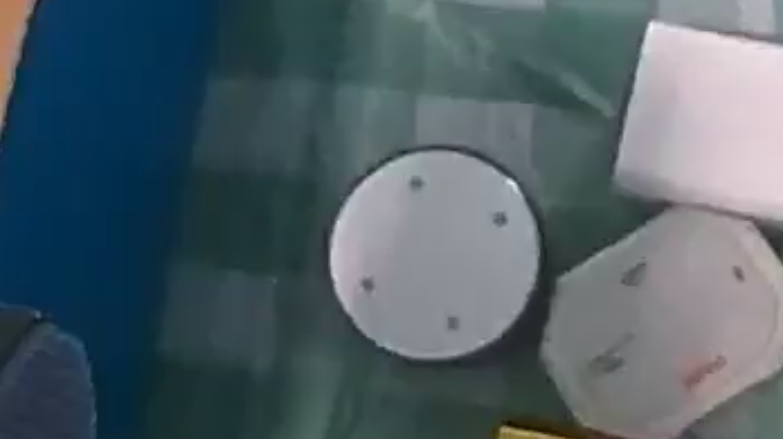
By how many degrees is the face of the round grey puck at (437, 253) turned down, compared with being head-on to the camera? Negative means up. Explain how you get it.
Normal (right, down, forward): x=-0.24, y=-0.21, z=-0.95
Result: -11
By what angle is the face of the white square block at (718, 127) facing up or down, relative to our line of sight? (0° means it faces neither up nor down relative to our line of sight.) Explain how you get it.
Normal (right, down, forward): x=-0.23, y=-0.19, z=-0.95
Result: Up by 15°
